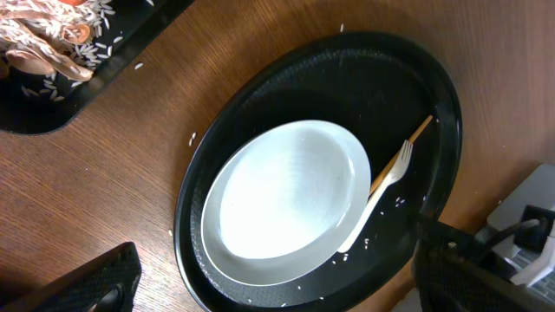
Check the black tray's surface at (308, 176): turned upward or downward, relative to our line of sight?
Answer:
Downward
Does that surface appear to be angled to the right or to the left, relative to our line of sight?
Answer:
To the right
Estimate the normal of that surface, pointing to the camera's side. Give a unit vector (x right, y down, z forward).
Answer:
[0.41, 0.36, -0.84]
